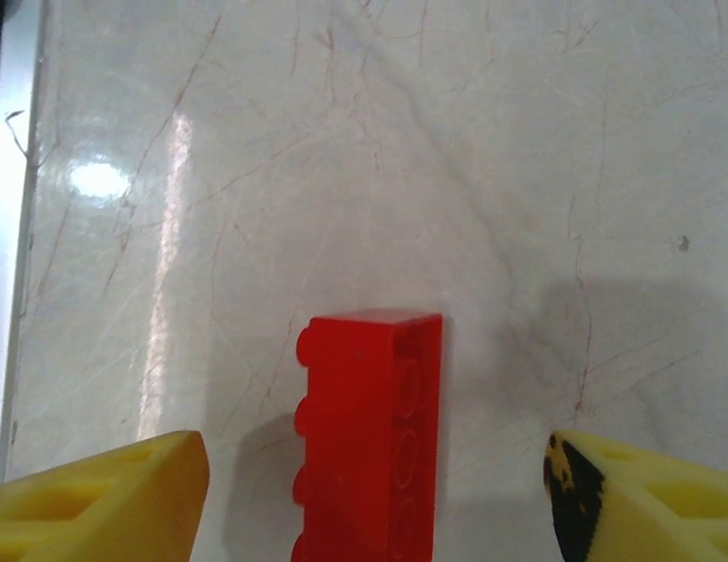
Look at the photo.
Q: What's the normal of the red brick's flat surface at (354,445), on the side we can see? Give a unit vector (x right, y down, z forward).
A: [-0.36, 0.01, -0.93]
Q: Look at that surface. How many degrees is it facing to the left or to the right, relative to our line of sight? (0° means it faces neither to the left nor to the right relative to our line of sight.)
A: 24 deg to the left
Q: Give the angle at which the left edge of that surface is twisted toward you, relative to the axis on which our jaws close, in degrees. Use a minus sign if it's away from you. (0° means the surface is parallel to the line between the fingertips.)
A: -20
